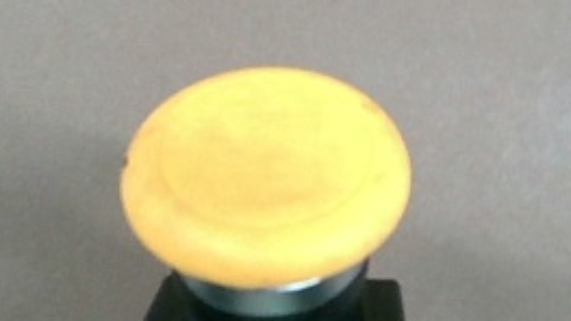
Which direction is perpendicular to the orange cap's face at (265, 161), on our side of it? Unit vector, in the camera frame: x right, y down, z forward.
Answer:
(-0.01, -0.65, -0.76)
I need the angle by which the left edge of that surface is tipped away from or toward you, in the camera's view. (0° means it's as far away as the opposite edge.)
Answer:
2 degrees away from me.
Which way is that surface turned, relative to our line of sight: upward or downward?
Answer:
Upward.
